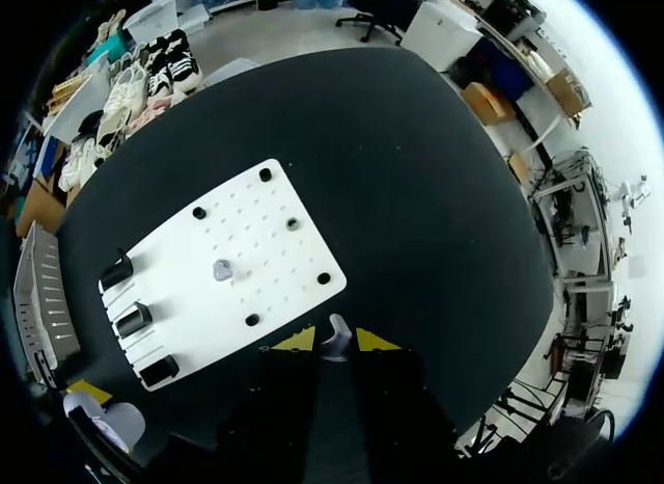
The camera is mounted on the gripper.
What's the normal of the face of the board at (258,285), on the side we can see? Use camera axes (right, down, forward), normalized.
x=0.16, y=-0.15, z=-0.98

